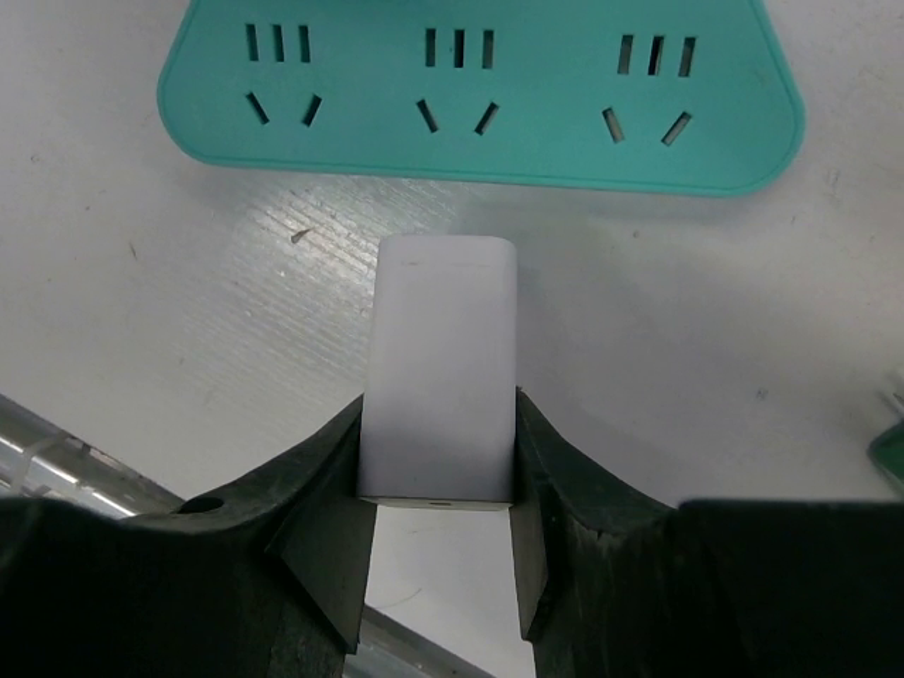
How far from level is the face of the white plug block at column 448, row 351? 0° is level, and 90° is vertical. 28 degrees
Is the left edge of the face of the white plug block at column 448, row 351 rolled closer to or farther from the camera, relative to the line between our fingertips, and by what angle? 1 degree closer to the camera
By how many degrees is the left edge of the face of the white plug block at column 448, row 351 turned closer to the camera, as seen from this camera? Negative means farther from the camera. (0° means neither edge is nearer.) -2
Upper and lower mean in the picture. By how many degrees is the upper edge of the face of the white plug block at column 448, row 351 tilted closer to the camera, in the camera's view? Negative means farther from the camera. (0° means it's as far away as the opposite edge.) -11
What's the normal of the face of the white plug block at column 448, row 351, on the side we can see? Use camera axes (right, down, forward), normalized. (-0.02, -0.21, -0.98)
